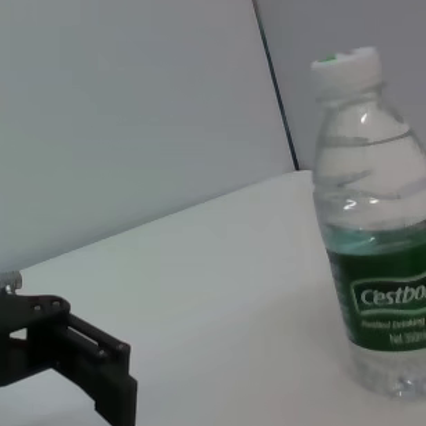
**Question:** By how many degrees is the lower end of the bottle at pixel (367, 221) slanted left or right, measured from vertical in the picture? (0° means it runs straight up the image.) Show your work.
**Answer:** Ends: lower (385, 397); upper (350, 50)
Result: Right by 6°.

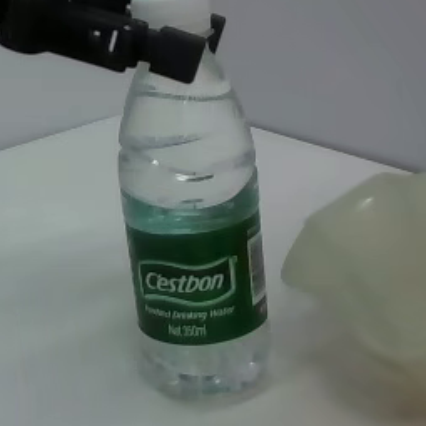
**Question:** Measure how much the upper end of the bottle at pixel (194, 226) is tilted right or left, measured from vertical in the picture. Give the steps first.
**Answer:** Ends: upper (181, 52); lower (207, 397)
Result: Left by 4°.

